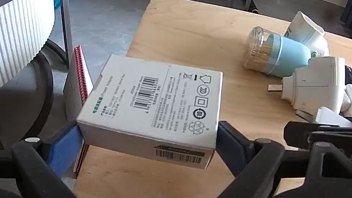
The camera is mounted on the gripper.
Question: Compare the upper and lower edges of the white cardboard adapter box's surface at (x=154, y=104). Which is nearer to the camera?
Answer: Lower.

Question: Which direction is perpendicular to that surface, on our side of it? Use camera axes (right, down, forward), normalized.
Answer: x=0.06, y=-0.62, z=-0.78

